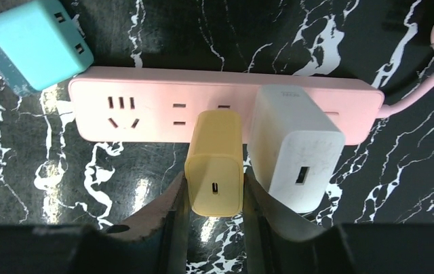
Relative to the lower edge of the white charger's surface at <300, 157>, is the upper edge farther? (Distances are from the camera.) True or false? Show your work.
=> Normal (right, down, forward): x=0.10, y=0.53, z=-0.84
Result: False.
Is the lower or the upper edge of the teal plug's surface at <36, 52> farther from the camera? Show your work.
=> Normal (right, down, forward): x=0.13, y=0.51, z=-0.85
Result: Lower.
